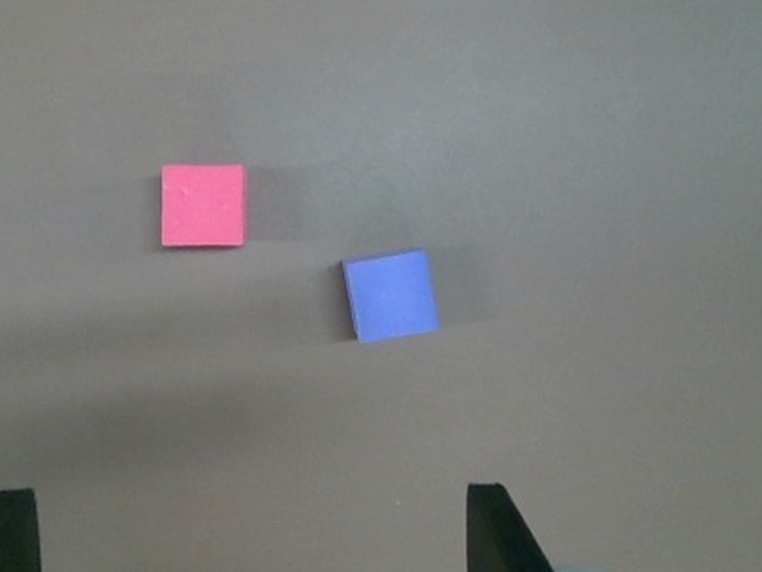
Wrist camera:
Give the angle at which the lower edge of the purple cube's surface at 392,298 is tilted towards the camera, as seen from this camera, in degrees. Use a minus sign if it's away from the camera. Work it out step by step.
Normal (right, down, forward): [0.09, 0.09, -0.99]
Result: -6
